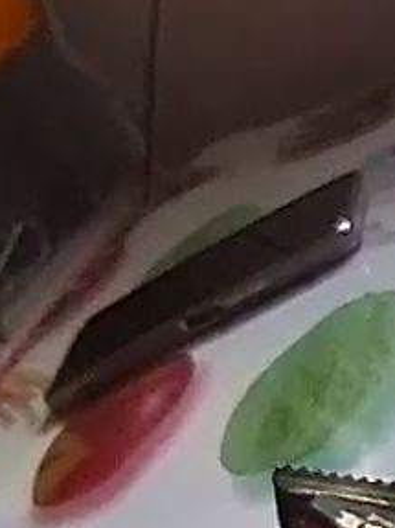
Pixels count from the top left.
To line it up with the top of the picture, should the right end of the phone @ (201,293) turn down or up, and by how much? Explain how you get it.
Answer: Ends: right (370,201); left (39,395)
Result: turn it down by 30 degrees
